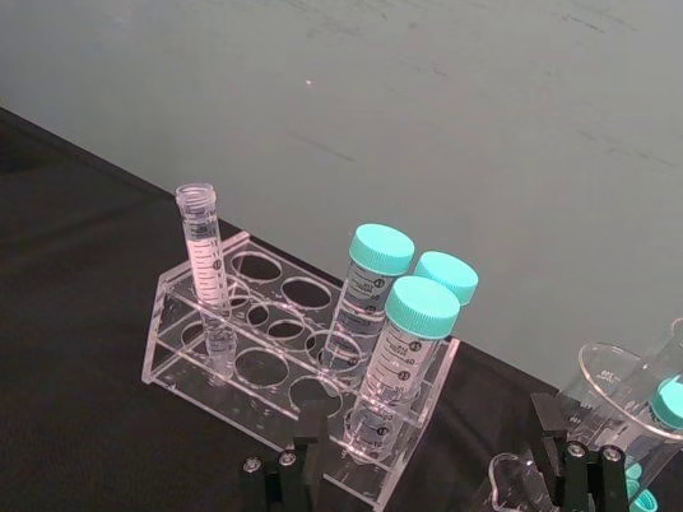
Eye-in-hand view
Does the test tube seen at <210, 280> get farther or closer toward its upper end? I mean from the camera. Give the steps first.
Ends: upper <195, 183>; lower <226, 377>
Axis, lower to upper (right, down, forward): [-0.05, -0.92, -0.39]
Result: Closer
